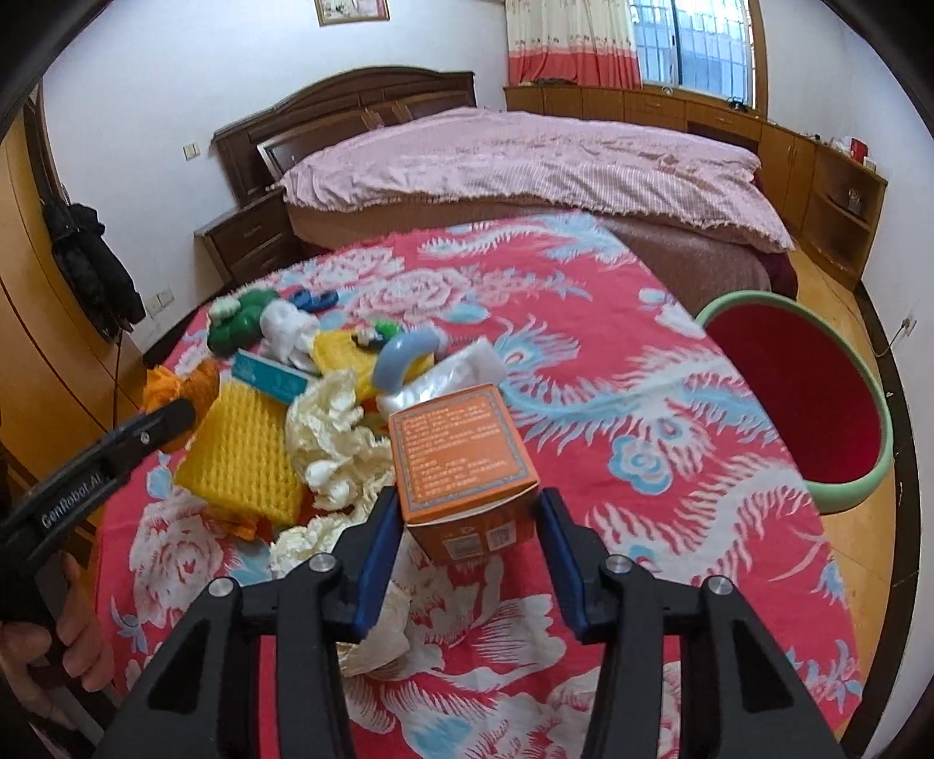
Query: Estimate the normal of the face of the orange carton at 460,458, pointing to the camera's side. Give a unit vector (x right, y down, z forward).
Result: x=-0.16, y=-0.73, z=-0.66
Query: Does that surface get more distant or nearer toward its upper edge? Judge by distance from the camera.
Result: More distant
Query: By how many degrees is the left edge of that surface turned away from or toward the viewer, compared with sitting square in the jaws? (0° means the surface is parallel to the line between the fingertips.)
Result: Away by 10°
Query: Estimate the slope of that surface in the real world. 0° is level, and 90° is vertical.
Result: 3°
